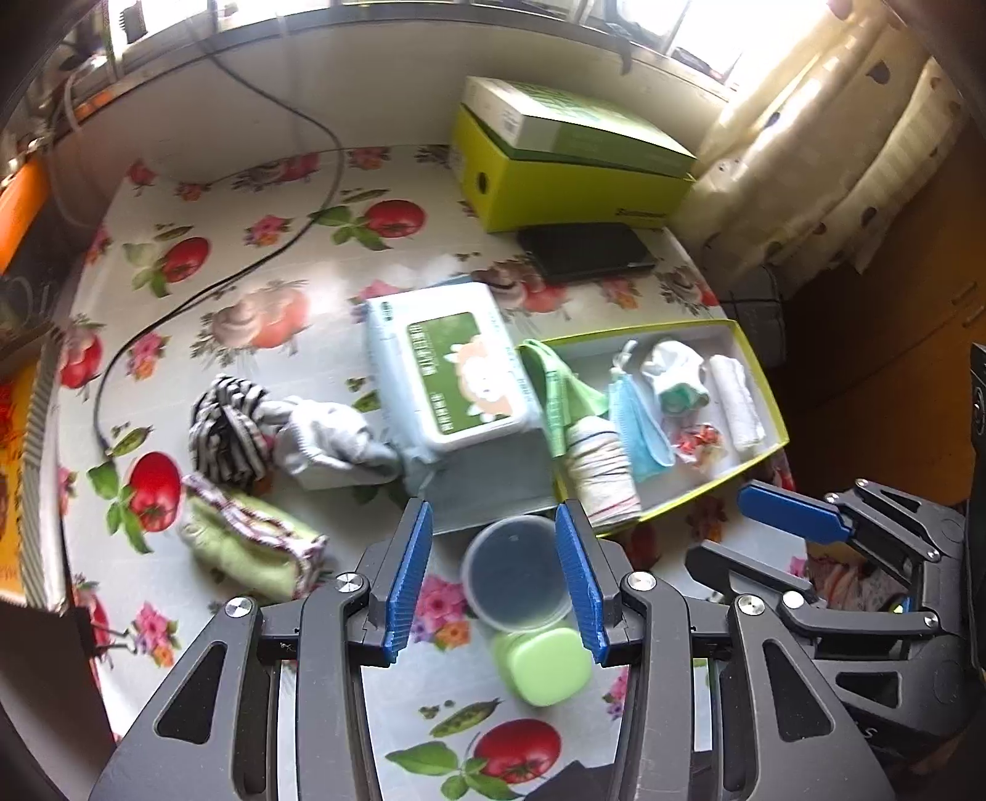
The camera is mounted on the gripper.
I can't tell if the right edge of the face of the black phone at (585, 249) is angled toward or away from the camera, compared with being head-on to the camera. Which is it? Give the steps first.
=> Normal (right, down, forward): (0.19, -0.39, -0.90)
Result: away
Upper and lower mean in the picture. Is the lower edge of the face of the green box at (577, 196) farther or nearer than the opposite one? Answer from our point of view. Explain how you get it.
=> Normal (right, down, forward): (0.35, 0.89, -0.31)
Result: farther
